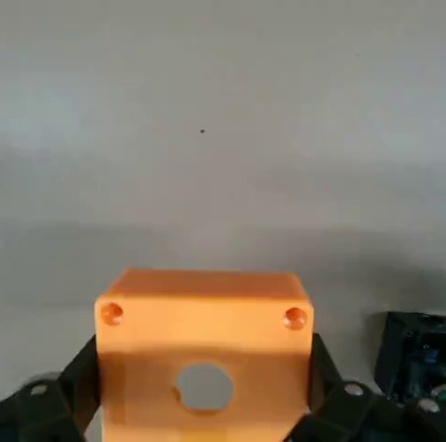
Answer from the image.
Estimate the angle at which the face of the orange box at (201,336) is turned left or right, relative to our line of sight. left by 4°
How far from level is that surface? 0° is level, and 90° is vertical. 4°
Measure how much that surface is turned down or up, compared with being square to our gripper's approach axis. 0°
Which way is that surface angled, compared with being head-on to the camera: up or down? down
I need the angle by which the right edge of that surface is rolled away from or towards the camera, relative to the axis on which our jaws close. away from the camera by 1°
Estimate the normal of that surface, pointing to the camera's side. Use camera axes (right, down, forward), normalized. [-0.01, 0.11, -0.99]
